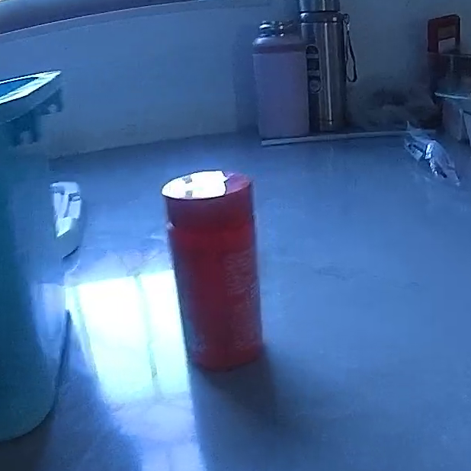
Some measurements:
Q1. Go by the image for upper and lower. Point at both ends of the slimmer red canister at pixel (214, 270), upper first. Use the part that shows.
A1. (200, 172) and (229, 368)

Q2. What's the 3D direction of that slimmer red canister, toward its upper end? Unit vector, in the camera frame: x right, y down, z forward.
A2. [-0.11, -0.92, -0.37]

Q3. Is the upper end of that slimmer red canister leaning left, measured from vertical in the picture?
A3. Yes

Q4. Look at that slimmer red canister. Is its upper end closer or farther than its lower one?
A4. Closer

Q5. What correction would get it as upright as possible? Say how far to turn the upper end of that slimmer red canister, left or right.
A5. Turn it right by 1 degree

